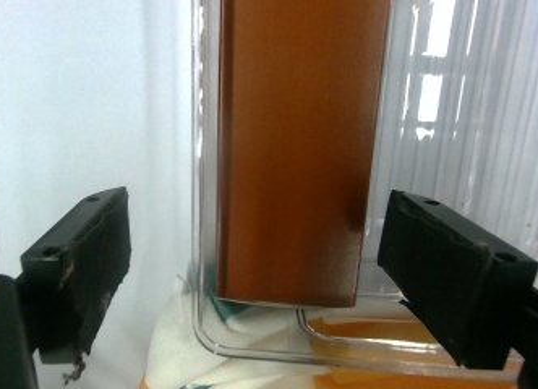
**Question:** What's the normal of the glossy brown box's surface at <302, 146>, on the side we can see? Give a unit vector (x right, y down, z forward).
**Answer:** (0.01, 0.24, -0.97)

